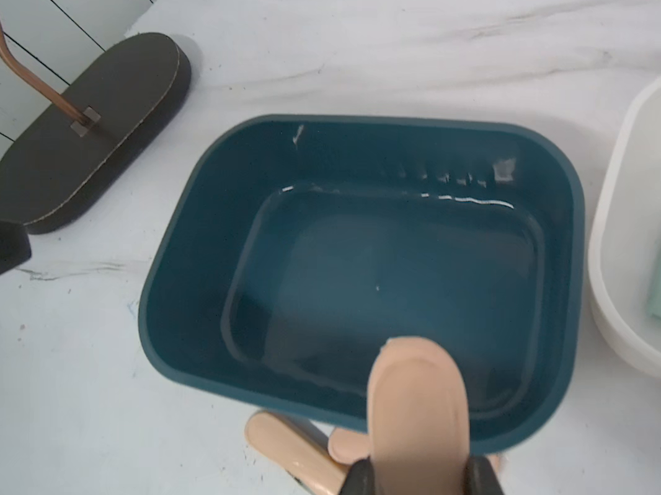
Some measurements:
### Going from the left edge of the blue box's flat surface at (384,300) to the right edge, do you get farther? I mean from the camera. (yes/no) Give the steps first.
Normal (right, down, forward): [-0.41, -0.38, -0.83]
Result: no

